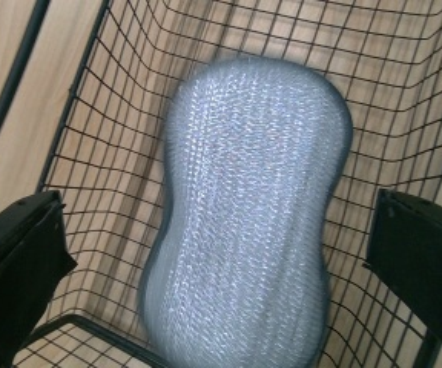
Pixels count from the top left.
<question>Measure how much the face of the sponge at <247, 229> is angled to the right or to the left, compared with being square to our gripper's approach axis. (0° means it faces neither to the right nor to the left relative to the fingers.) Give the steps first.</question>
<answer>Normal (right, down, forward): [-0.08, -0.12, -0.99]
Fingers: [-0.12, -0.30, 0.95]
Result: Left by 13 degrees.</answer>
